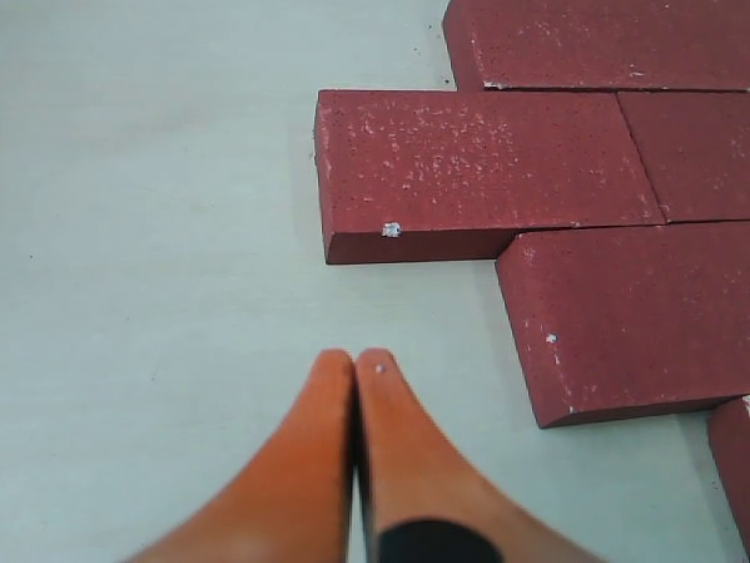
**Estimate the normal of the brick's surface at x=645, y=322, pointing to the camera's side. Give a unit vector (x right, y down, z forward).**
x=0.17, y=-0.40, z=-0.90

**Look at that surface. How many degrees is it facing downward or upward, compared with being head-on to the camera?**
25 degrees up

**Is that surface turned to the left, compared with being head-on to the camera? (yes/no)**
No

